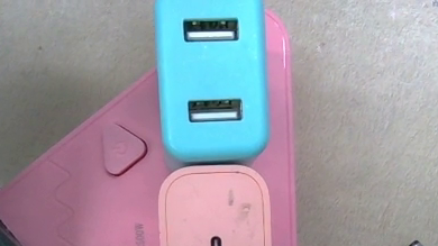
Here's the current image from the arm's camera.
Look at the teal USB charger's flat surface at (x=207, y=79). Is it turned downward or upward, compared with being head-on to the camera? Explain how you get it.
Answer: Normal (right, down, forward): [0.00, -0.18, -0.98]
Result: Up.
